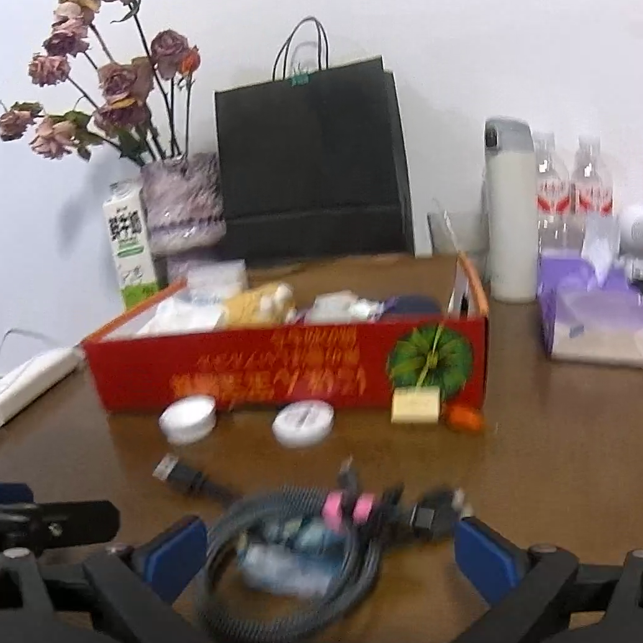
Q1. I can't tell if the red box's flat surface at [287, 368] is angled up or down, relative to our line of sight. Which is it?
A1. down

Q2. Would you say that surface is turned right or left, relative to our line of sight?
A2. left

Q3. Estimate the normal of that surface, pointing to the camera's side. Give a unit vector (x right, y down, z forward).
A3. [-0.20, 0.36, -0.91]

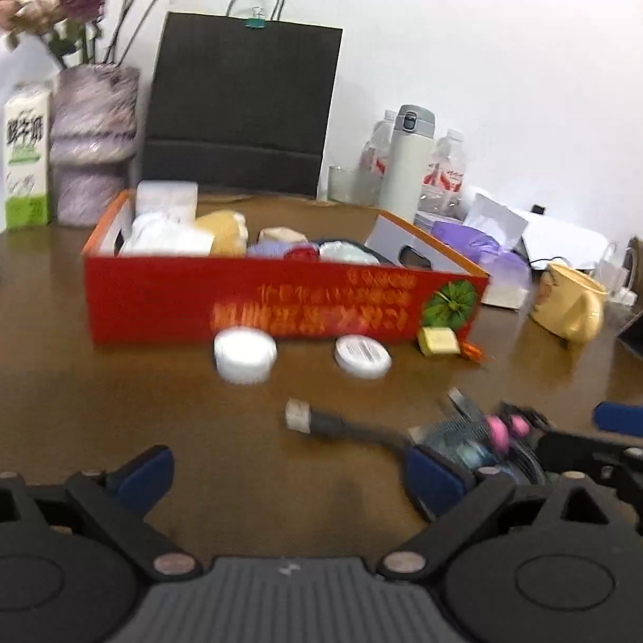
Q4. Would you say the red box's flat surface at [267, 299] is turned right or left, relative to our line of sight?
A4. right

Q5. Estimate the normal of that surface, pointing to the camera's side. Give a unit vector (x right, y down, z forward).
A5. [0.31, 0.54, -0.78]

